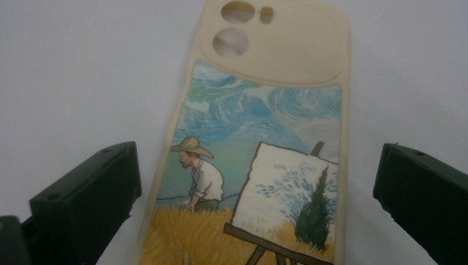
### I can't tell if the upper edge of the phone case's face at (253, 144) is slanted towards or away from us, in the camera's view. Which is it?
Away from us.

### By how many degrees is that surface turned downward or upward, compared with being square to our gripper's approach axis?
38 deg upward.

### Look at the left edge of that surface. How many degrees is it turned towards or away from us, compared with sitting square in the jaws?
1 deg towards us.

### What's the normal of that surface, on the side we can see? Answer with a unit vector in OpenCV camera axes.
x=0.03, y=-0.35, z=-0.94

